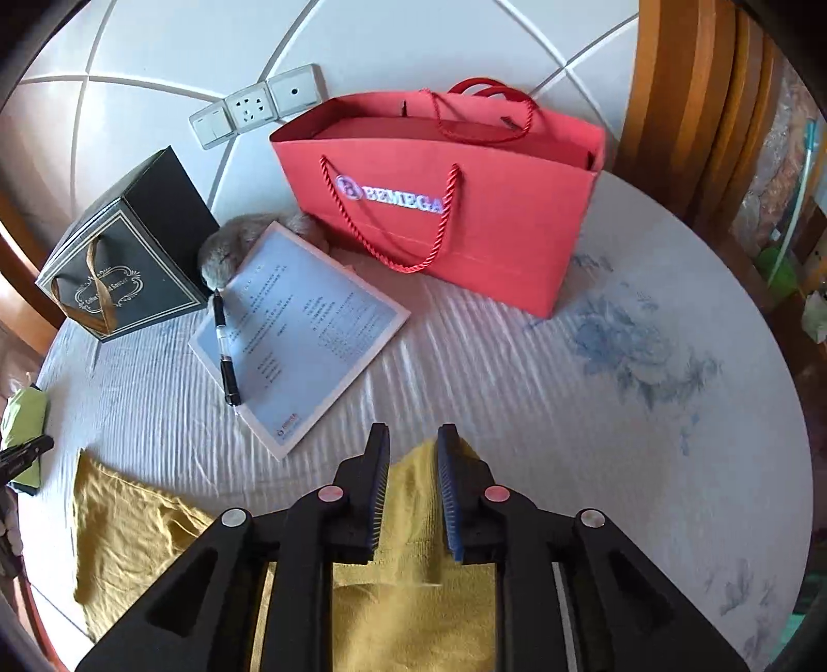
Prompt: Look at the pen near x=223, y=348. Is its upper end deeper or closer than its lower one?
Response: deeper

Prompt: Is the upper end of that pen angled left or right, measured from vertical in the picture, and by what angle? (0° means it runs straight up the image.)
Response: 9° left

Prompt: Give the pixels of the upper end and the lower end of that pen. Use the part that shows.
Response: x=216, y=290 and x=234, y=406

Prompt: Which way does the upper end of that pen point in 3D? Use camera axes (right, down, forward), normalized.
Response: x=-0.41, y=-0.82, z=0.39

